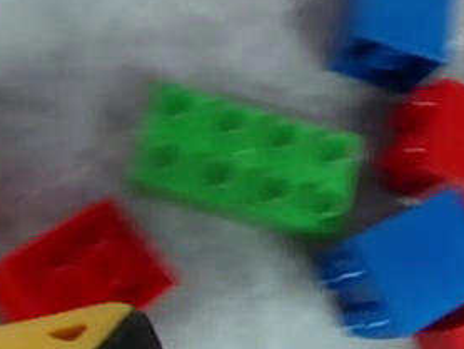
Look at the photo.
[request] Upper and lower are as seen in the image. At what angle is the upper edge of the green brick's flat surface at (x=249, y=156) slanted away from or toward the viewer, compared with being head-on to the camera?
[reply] Away from the viewer by 11°.
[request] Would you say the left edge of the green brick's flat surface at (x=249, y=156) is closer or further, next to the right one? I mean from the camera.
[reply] Closer.
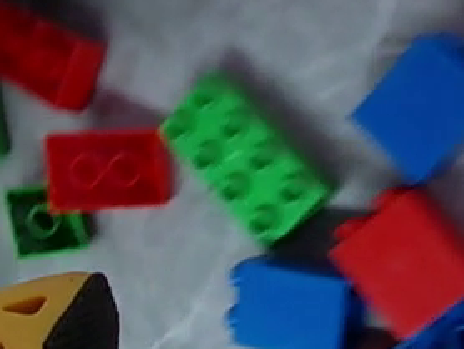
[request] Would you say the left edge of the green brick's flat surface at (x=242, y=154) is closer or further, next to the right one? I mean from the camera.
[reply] Further.
